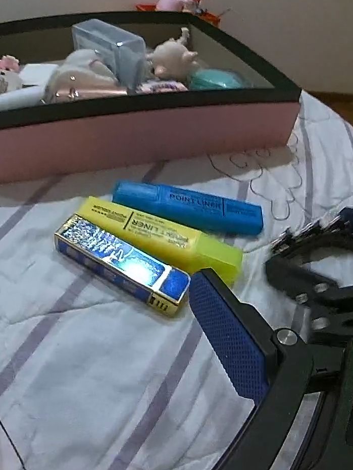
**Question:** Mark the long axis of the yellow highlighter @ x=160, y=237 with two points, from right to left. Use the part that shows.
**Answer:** x=240, y=269 and x=79, y=204

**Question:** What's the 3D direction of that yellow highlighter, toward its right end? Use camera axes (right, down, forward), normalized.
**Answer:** x=0.93, y=0.37, z=-0.05

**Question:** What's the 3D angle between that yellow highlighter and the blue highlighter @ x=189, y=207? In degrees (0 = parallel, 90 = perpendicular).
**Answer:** 14 degrees

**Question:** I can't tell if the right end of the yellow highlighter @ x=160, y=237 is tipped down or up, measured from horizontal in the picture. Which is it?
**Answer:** down

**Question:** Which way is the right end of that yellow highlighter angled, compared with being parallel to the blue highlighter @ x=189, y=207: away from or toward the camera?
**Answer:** toward

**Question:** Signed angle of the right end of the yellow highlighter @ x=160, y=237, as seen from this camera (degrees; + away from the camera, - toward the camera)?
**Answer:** -6

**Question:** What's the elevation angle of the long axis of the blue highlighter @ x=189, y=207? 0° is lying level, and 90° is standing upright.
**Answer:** 3 degrees

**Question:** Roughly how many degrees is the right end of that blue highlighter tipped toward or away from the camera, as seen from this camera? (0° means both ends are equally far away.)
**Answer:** away by 10 degrees

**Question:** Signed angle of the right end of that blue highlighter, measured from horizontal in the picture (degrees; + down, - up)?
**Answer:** 13

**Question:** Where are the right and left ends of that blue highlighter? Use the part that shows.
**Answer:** x=263, y=225 and x=113, y=189

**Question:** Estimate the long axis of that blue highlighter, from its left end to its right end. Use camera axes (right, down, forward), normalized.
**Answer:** x=0.96, y=0.23, z=0.14

